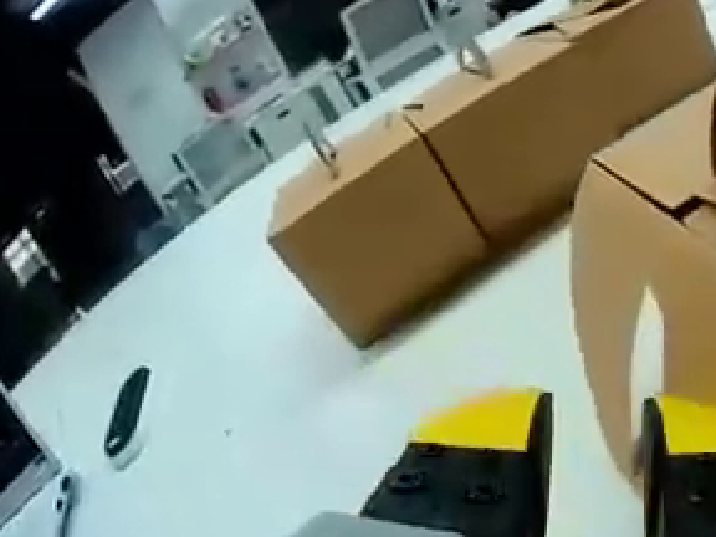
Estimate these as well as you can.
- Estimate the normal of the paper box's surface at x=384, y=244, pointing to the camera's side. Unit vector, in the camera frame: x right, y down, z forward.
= (0.10, 0.40, -0.91)
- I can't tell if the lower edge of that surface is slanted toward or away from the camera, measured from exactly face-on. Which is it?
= Away.
